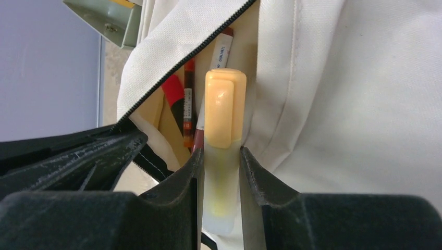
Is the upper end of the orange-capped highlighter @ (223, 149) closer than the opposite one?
yes
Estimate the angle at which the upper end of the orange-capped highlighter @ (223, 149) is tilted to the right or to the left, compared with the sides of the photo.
4° right
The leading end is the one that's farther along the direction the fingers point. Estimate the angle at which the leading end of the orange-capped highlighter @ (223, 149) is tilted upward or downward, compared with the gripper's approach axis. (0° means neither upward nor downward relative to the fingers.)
62° up
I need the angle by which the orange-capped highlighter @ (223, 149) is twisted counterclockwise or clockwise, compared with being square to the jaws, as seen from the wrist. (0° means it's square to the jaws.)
4° CW
